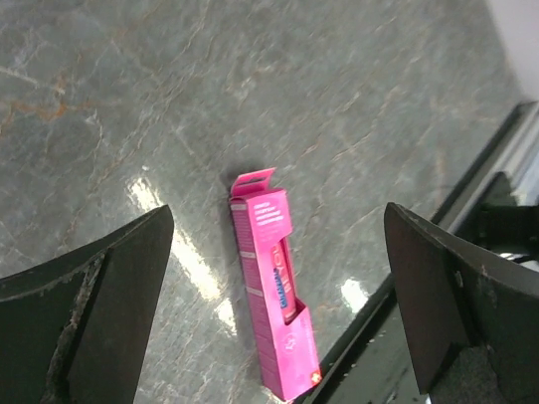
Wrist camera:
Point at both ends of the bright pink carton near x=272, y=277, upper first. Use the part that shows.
x=252, y=172 and x=294, y=398
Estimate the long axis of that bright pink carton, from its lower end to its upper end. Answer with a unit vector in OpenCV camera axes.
x=-0.19, y=-0.98, z=-0.08
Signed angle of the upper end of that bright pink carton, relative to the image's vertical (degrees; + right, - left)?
-11
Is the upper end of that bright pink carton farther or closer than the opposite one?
Closer
